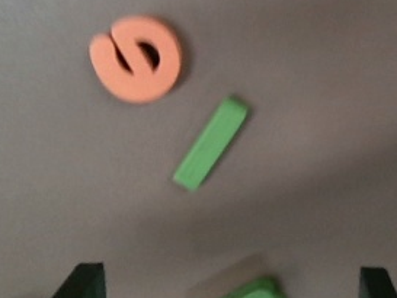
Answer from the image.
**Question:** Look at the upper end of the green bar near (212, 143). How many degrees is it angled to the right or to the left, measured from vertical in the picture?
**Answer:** to the right by 34 deg

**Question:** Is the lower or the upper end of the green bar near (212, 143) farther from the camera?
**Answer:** the lower end

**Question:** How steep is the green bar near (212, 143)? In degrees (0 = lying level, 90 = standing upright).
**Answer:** 2 deg

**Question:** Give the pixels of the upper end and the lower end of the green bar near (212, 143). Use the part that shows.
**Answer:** (240, 101) and (183, 187)

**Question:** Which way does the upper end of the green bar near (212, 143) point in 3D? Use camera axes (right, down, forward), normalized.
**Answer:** x=0.53, y=-0.80, z=-0.29

